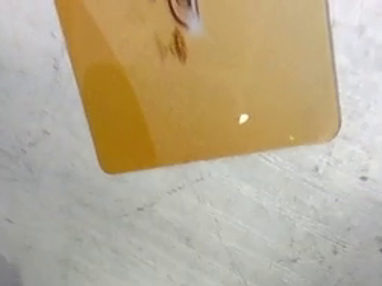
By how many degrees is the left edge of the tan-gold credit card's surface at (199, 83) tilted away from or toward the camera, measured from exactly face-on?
away by 32 degrees
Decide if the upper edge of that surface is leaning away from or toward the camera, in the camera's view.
toward
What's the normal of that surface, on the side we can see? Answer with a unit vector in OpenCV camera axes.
x=-0.53, y=0.22, z=-0.82
